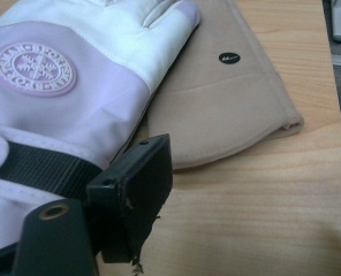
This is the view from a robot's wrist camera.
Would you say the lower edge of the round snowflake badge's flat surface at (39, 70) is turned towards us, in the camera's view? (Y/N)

Y

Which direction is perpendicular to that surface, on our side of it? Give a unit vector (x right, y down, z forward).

[0.31, -0.43, -0.85]

